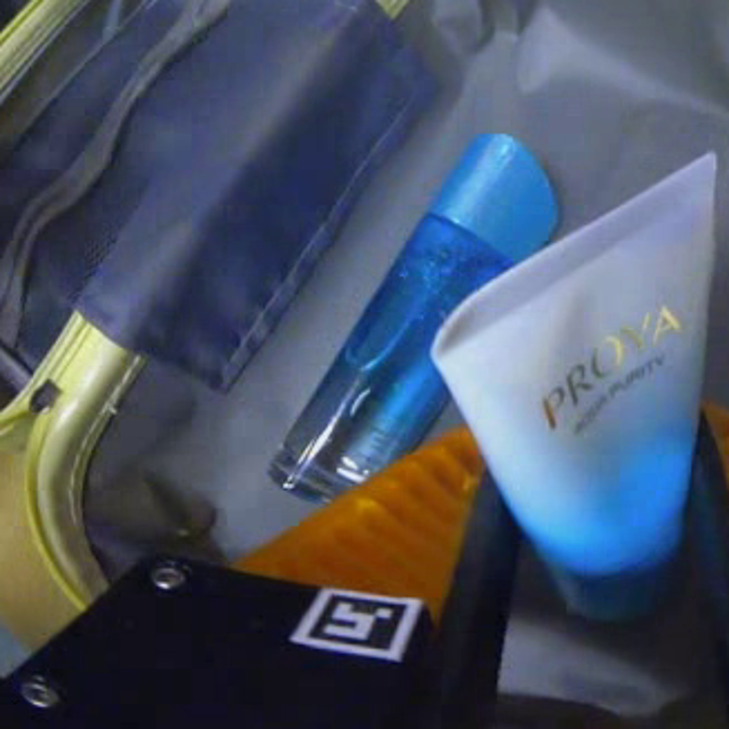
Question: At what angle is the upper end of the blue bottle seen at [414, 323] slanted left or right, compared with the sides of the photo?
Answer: 30° right

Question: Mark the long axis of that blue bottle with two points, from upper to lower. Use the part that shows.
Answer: [522, 142] and [311, 502]

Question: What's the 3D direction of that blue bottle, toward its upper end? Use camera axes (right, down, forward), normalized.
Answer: [0.46, -0.88, -0.09]

